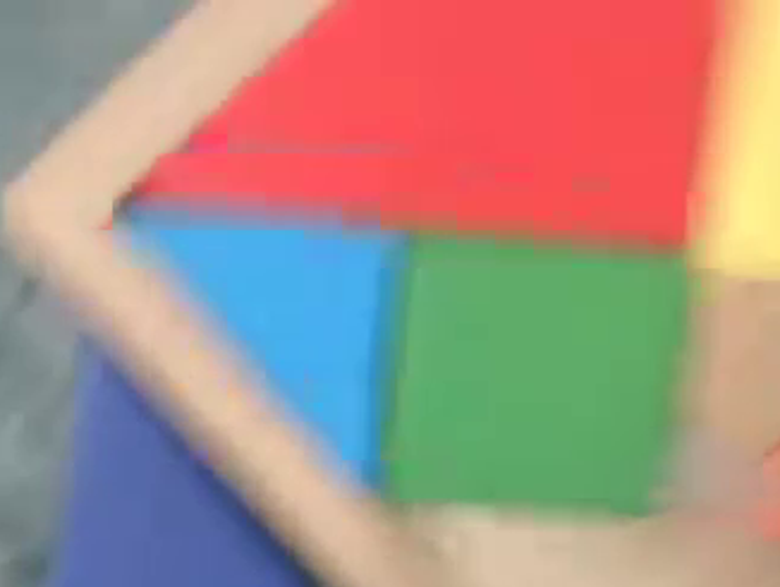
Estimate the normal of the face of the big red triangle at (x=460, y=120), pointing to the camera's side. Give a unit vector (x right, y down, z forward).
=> (0.11, 0.07, -0.99)
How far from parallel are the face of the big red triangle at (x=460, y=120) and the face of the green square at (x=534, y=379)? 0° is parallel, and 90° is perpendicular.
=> 1°
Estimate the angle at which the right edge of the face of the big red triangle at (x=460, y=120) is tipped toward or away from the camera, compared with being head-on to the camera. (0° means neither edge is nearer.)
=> 10° away
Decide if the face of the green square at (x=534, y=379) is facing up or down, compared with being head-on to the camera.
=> down
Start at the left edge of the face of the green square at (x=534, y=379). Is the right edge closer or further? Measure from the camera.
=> further
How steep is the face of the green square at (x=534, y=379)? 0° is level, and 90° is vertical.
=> 1°
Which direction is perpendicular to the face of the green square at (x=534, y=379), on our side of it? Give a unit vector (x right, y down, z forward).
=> (0.12, 0.08, -0.99)
